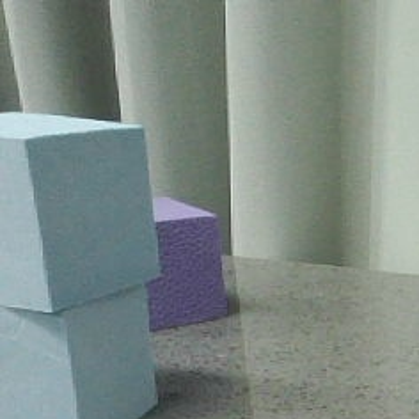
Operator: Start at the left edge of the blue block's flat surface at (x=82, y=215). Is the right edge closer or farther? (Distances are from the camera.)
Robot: Farther
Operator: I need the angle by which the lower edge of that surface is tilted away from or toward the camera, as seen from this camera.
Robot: Away by 7°
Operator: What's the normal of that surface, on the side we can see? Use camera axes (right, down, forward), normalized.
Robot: (0.86, 0.08, -0.51)
